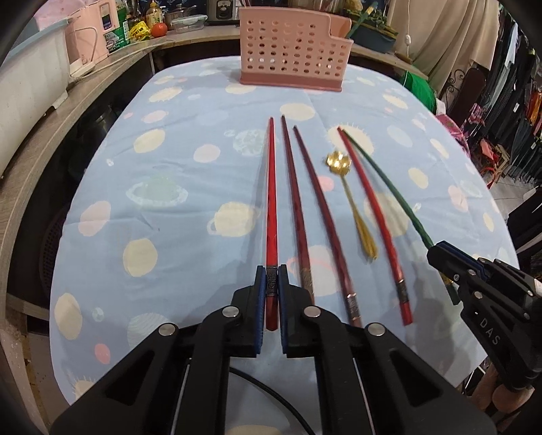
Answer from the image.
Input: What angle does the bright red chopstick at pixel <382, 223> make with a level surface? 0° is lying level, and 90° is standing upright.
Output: 0°
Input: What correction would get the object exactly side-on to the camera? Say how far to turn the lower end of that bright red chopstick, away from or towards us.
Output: turn it away from us by 27°
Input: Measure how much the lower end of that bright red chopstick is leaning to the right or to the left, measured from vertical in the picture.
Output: right by 20°
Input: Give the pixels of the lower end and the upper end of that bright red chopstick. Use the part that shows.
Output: <408, 324> and <338, 127>
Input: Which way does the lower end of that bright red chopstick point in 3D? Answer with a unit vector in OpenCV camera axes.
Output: (0.10, 0.86, -0.50)
